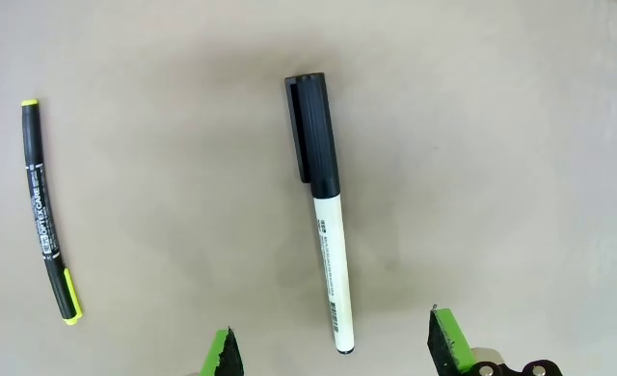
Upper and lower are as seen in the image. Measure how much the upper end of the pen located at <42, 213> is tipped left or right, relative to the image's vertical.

12 degrees left

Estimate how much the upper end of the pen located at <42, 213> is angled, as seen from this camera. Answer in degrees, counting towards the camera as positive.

18

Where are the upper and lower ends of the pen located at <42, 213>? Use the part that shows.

<28, 100> and <74, 323>

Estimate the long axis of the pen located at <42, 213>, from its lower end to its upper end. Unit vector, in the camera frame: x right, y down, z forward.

x=0.04, y=-0.96, z=-0.28

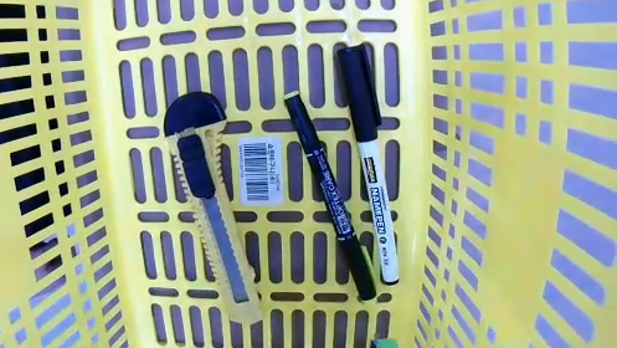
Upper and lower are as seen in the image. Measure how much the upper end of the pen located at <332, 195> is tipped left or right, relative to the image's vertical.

21 degrees left

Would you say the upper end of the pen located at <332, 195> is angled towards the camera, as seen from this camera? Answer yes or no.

yes

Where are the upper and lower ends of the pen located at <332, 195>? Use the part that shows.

<289, 93> and <370, 299>

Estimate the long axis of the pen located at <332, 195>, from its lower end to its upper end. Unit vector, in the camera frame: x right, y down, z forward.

x=-0.38, y=-0.91, z=-0.19

